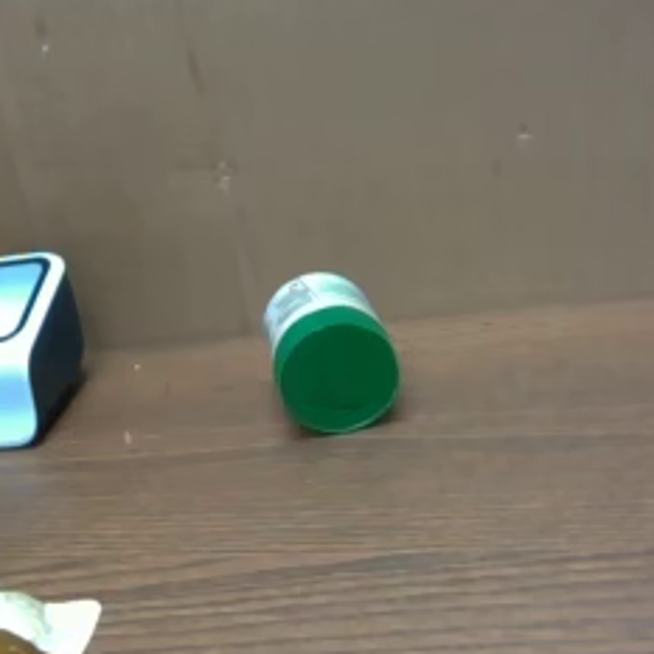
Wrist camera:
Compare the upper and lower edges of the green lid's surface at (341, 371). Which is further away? the lower edge
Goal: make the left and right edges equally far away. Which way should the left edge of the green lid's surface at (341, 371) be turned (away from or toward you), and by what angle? turn it 9° away from me
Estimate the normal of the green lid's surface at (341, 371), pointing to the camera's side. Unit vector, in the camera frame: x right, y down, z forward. [0.13, 0.42, -0.90]
